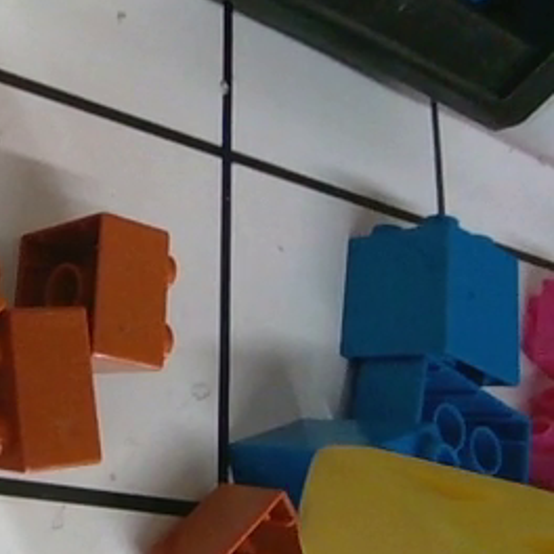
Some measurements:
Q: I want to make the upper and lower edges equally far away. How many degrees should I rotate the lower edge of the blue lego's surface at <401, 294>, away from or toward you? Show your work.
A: Normal (right, down, forward): (-0.63, -0.34, -0.70)
Result: turn it 23 degrees away from me
